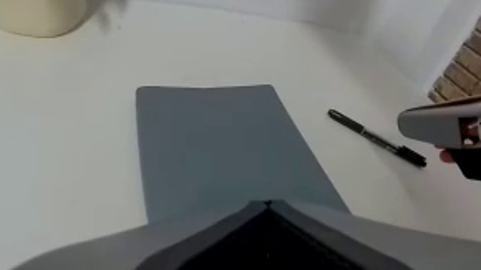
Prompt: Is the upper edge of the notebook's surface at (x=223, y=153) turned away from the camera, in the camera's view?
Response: Yes

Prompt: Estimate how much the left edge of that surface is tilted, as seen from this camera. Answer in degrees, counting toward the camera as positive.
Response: 16

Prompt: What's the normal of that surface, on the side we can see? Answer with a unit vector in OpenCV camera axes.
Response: [0.28, -0.61, -0.74]

